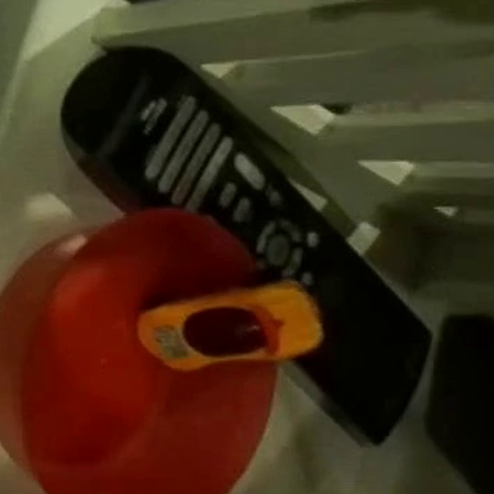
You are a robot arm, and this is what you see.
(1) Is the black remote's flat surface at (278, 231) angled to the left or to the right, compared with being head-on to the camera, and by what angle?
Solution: 49 degrees right
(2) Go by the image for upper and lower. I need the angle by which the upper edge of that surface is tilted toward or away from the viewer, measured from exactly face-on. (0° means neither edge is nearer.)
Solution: 10 degrees toward
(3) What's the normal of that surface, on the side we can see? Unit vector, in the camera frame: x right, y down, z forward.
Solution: (0.73, 0.12, -0.67)
